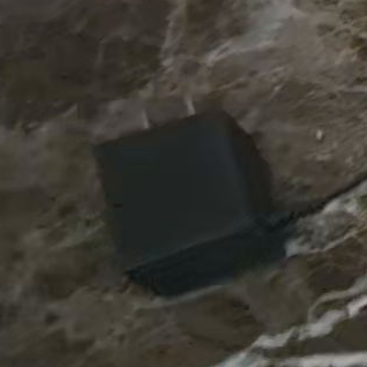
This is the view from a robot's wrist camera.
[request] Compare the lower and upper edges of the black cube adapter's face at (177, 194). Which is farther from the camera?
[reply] Upper.
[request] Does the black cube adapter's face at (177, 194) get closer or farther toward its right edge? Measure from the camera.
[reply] Closer.
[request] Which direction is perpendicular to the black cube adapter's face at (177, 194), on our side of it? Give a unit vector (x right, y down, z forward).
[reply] [-0.44, -0.46, -0.77]
